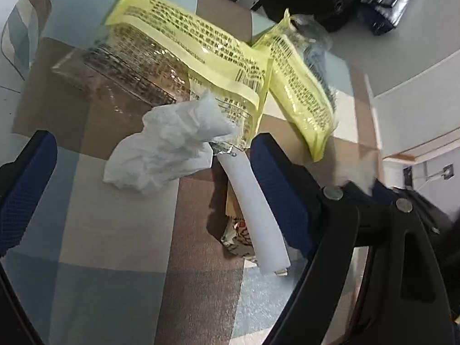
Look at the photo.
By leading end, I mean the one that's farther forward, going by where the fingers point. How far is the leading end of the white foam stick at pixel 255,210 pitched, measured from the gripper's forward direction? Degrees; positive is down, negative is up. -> -42
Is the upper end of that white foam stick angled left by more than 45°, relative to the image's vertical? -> no
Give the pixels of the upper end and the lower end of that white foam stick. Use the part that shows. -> 229,149 and 279,271
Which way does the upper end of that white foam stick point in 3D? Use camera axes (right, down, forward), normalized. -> x=-0.40, y=-0.92, z=0.07
